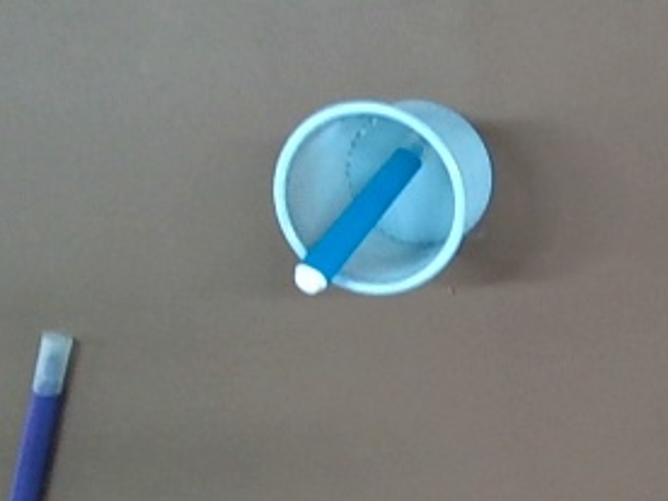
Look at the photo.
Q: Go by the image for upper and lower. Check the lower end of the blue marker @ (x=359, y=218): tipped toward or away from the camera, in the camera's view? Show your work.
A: Ends: lower (x=300, y=287); upper (x=417, y=150)
Axis, upper to lower (right, down, forward): x=-0.54, y=0.66, z=-0.53
Result: toward
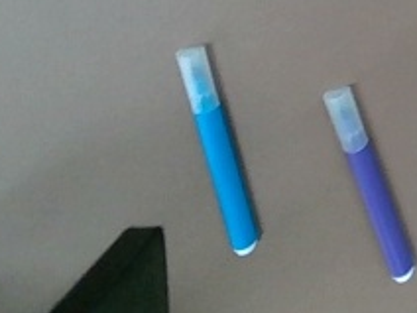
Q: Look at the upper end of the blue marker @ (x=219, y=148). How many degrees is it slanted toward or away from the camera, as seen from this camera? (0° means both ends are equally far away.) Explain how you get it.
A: Ends: upper (x=188, y=47); lower (x=250, y=252)
Axis, lower to upper (right, down, forward): x=-0.28, y=-0.85, z=-0.44
Result: toward by 27°
